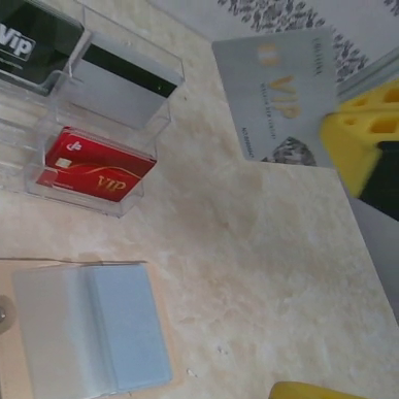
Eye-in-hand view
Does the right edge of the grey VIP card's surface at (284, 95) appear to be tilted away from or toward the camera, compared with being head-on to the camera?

Away

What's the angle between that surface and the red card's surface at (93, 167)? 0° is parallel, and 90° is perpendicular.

17°

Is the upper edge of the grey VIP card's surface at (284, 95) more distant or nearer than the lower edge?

Nearer

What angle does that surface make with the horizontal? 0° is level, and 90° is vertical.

78°

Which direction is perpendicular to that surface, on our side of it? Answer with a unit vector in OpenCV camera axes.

x=0.17, y=0.66, z=-0.73

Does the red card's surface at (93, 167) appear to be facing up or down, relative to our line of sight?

Down

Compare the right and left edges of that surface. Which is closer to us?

Left

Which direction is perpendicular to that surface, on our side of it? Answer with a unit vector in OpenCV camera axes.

x=0.36, y=0.76, z=-0.54

